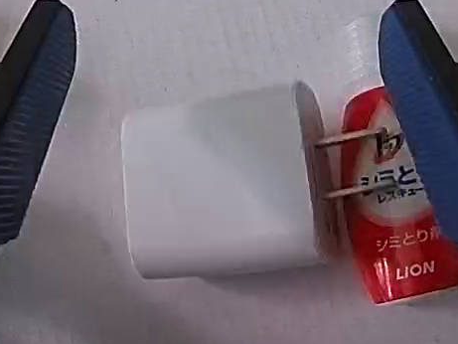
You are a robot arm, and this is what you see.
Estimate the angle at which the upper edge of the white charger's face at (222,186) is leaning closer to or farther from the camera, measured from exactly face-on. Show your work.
Normal (right, down, forward): (-0.31, -0.14, -0.94)
Result: 7° farther

